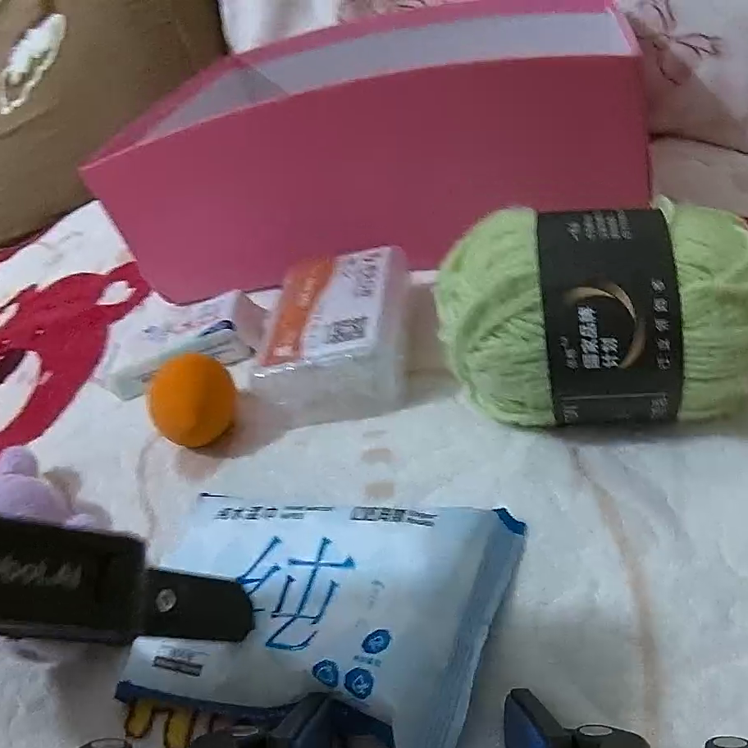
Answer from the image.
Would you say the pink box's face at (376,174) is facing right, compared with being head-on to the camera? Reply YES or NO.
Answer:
NO
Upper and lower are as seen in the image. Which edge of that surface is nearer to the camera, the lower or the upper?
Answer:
the upper edge
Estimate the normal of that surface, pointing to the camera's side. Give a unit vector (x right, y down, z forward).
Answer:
x=-0.19, y=0.69, z=-0.70
